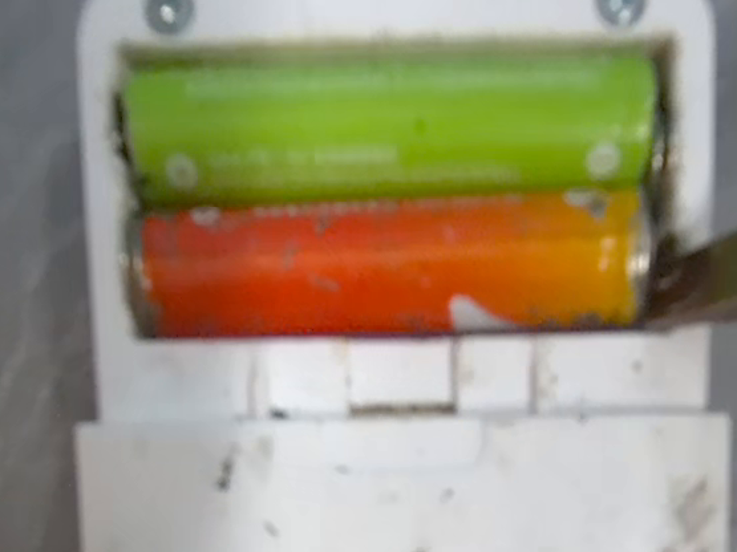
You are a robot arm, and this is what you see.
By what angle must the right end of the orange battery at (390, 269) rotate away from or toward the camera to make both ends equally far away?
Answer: turn it away from the camera by 3 degrees
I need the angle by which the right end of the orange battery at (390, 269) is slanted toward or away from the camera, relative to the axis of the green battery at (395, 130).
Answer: toward the camera by 2 degrees
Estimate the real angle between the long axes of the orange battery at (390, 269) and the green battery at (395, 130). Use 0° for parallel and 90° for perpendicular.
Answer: 3 degrees
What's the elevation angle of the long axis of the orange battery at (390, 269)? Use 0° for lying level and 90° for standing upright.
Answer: 9 degrees
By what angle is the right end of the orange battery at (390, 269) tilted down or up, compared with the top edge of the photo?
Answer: up by 1 degree
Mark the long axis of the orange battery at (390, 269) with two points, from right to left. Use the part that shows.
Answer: (649, 264) and (127, 275)
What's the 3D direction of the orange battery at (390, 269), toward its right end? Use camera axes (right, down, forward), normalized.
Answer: (1.00, -0.03, -0.07)
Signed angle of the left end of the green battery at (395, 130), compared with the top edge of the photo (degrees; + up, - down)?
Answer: -4
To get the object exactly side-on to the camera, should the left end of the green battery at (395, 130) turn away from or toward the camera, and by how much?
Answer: 0 degrees
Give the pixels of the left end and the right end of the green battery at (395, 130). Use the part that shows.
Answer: (125, 147) and (663, 113)
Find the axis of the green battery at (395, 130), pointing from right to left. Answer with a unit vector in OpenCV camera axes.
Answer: (-1.00, 0.07, 0.04)
